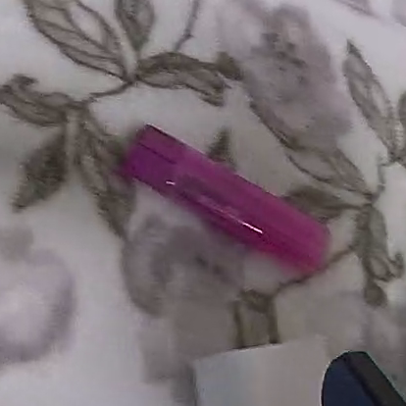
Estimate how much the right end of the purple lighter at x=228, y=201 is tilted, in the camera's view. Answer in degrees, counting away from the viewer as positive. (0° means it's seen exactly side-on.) 20
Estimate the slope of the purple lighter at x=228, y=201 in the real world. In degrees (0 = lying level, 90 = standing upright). 2 degrees.
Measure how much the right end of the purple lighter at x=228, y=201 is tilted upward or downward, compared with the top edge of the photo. Downward by 31 degrees.
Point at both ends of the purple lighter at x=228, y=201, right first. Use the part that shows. x=324, y=259 and x=132, y=143
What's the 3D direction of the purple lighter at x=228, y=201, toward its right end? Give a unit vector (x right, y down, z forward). x=0.82, y=0.48, z=0.30
